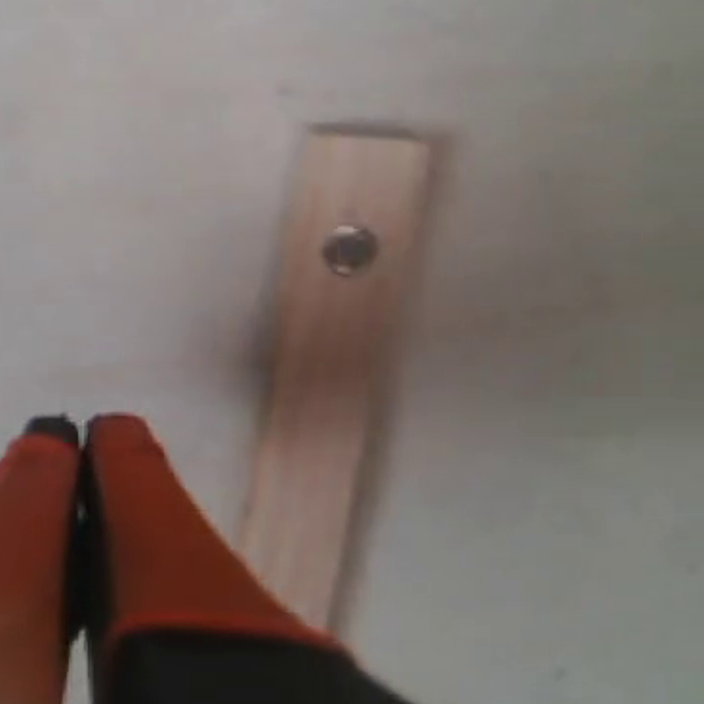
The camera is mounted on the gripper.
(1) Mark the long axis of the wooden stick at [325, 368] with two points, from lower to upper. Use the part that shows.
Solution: [285, 617] and [365, 132]
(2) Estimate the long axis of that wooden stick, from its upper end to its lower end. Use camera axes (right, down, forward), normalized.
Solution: x=-0.17, y=0.93, z=0.33
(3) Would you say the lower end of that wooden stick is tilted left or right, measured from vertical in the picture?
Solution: Left.
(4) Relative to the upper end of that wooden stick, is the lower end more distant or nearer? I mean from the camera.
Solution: More distant.
